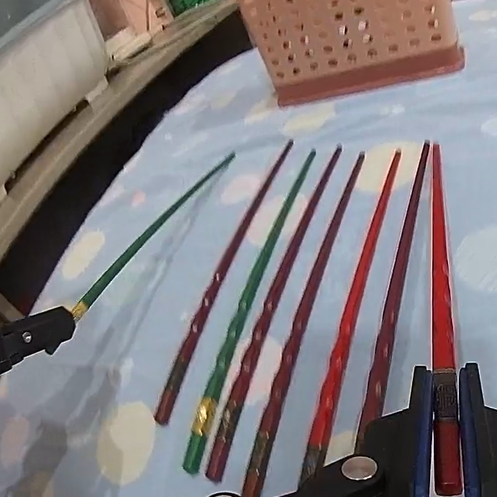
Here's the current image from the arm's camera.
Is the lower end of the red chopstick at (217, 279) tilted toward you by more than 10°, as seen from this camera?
yes

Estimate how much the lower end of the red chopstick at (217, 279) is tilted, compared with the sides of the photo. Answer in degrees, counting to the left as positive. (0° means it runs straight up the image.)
25

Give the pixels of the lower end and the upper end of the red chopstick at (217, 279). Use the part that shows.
(159, 424) and (291, 140)

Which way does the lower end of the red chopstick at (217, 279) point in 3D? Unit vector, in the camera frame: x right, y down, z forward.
(-0.37, 0.75, -0.54)

